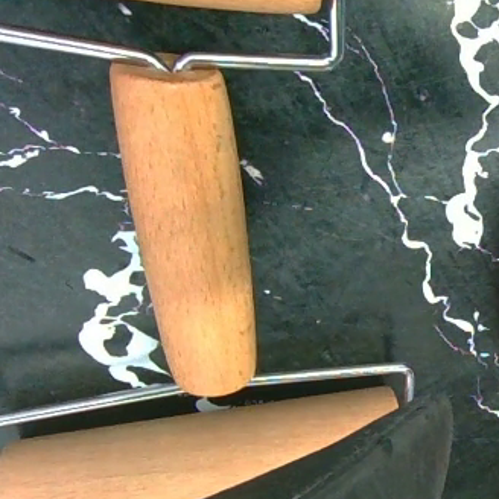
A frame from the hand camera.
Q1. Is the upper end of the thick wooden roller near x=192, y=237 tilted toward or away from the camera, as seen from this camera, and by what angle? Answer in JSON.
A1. {"direction": "toward", "degrees": 29}

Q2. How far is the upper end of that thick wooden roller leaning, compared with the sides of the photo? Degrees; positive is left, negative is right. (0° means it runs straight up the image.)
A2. 9

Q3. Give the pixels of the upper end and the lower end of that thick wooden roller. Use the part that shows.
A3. x=165, y=66 and x=218, y=395

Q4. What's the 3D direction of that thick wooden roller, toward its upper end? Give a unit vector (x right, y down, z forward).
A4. x=-0.06, y=-0.88, z=-0.48

